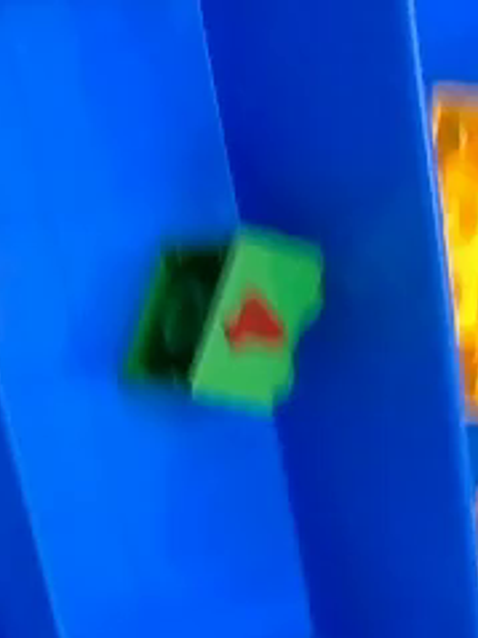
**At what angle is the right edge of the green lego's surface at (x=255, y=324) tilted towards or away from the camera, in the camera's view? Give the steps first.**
Normal (right, down, forward): (0.53, 0.03, -0.85)
Result: 33 degrees away from the camera

